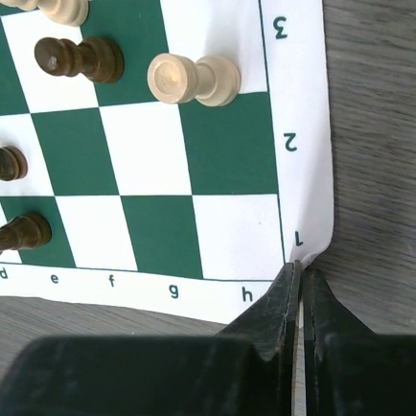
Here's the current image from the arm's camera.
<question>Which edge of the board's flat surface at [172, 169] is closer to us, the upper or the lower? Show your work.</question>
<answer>Normal (right, down, forward): x=-0.49, y=0.29, z=-0.82
Result: upper</answer>
